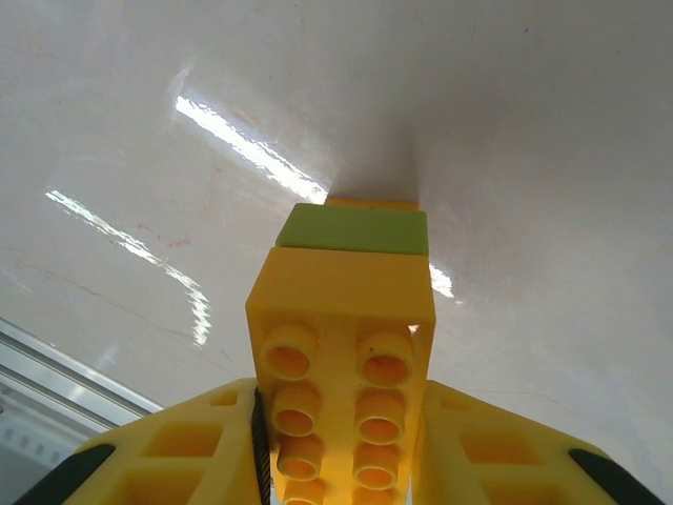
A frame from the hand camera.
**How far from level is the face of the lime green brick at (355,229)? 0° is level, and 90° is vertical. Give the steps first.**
Normal (right, down, forward): (-0.01, -0.84, -0.54)
Up: (-0.16, 0.53, -0.83)
Result: 90°

